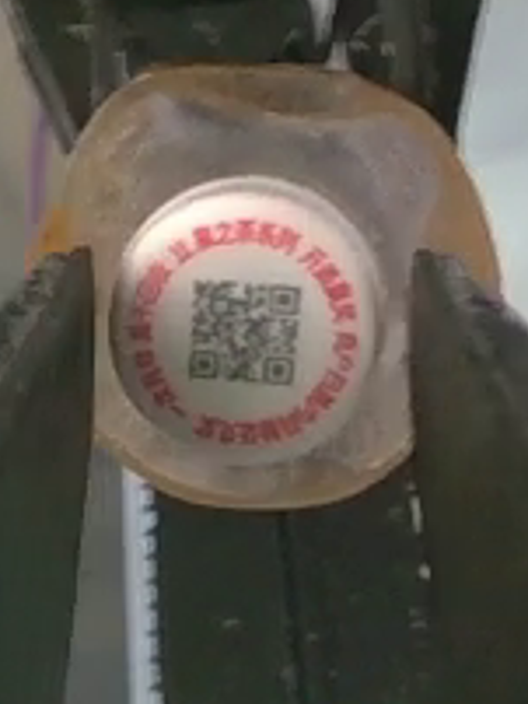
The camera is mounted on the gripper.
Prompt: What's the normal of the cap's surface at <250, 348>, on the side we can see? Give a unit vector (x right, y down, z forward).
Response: (-0.05, 0.24, -0.97)

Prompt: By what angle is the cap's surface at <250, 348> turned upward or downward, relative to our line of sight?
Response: Down by 14°.

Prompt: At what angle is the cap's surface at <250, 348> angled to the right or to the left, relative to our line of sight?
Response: Left by 3°.

